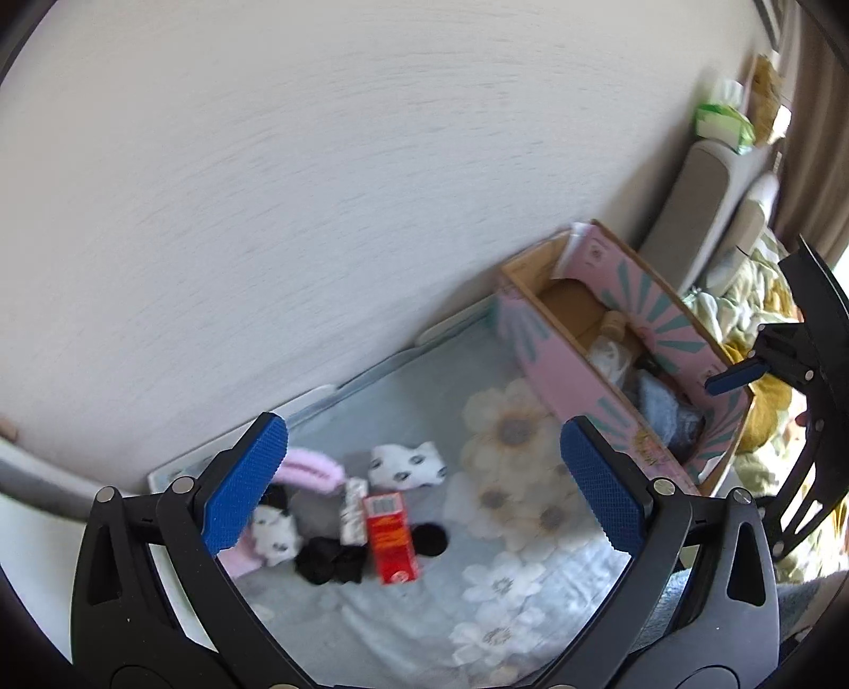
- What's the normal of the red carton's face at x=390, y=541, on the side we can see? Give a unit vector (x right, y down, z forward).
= [0.03, -0.49, -0.87]
